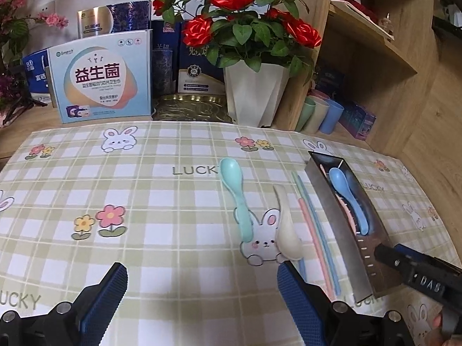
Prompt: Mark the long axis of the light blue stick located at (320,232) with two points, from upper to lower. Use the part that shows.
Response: (294,171) and (339,295)

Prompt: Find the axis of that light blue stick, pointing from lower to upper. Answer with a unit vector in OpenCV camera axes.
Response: x=-0.11, y=-0.64, z=0.76

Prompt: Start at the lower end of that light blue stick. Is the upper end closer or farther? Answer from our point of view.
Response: Farther.

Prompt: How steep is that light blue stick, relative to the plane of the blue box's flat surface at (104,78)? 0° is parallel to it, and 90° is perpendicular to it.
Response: 85°.

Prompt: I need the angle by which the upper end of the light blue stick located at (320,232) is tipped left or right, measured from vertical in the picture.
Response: 20° left.

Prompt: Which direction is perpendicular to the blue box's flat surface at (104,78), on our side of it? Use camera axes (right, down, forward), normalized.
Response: x=0.20, y=0.65, z=-0.73

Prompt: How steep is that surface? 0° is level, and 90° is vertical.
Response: 90°.

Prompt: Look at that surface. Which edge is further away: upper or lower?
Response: Lower.

